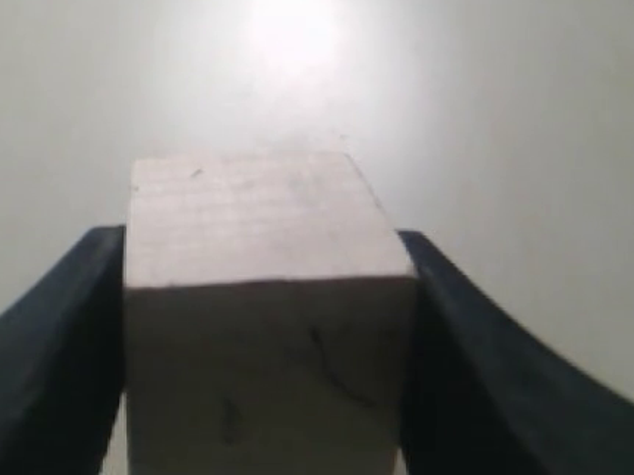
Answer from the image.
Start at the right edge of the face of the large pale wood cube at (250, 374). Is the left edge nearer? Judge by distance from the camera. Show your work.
Normal (right, down, forward): [0.19, 0.52, -0.83]
Result: yes
